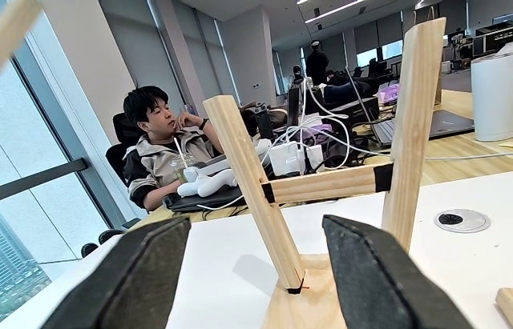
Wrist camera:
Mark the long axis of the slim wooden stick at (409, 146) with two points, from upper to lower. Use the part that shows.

(424, 21) and (395, 249)

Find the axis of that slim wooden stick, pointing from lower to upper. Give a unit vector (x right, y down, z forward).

x=-0.07, y=-0.99, z=-0.16

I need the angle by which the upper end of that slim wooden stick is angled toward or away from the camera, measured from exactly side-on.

toward by 7 degrees

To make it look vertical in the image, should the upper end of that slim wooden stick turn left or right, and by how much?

turn it left by 7 degrees

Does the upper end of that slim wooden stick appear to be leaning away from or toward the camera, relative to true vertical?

away

